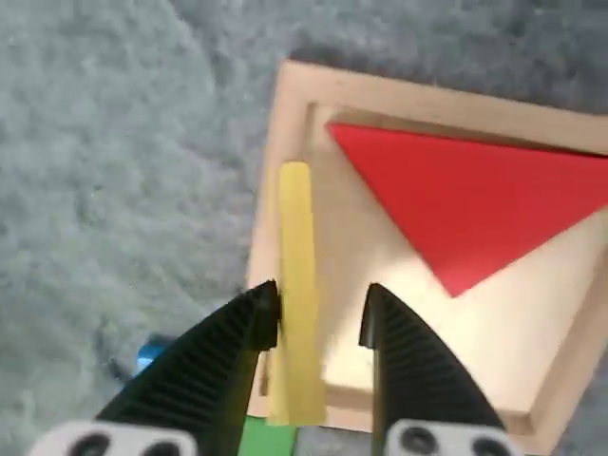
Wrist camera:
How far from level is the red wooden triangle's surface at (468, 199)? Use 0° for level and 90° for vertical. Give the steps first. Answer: Normal (right, down, forward): [-0.07, 0.37, -0.93]
Up: [-0.07, 0.36, -0.93]
Result: 0 degrees
